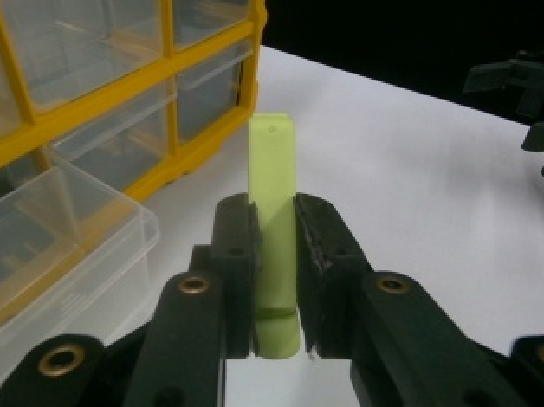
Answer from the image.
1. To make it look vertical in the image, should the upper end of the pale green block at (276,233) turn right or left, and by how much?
Turn it right by 2 degrees
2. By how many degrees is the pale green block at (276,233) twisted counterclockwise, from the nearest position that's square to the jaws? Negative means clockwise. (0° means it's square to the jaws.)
1
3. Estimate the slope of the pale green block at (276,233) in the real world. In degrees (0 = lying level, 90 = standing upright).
37 degrees
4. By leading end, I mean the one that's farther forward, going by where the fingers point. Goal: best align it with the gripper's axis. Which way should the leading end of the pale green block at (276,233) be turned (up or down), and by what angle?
Turn it down by 63 degrees
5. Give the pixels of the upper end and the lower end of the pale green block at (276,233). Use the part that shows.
(272,114) and (279,357)
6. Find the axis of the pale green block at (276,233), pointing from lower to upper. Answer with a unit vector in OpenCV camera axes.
x=-0.03, y=-0.99, z=0.15
